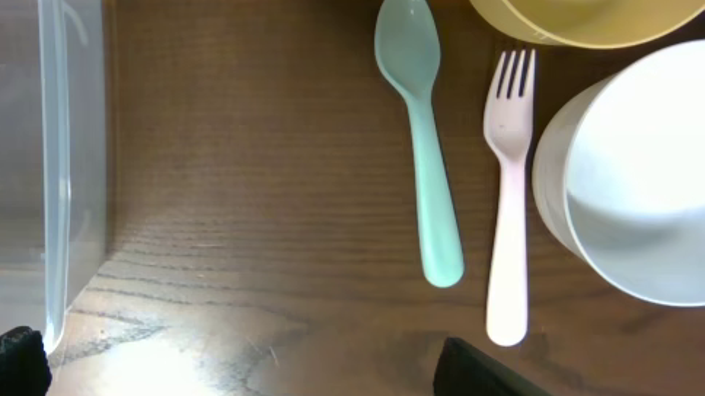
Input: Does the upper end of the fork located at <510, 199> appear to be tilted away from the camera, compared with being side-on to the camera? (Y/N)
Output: N
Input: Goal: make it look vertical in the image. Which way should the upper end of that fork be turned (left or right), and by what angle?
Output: turn it 1 deg left
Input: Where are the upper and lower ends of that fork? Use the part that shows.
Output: <512, 51> and <508, 346>
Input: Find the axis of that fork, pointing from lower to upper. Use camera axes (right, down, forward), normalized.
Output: (-0.03, -0.99, -0.13)
